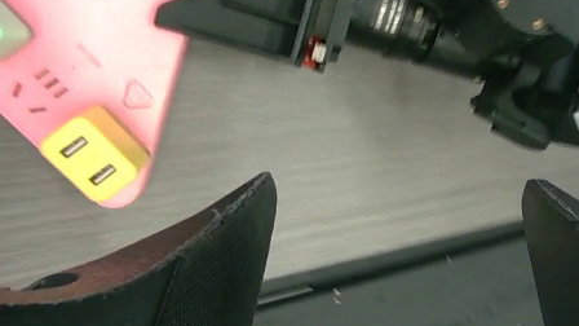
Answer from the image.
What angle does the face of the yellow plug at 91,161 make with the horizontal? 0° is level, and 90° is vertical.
16°

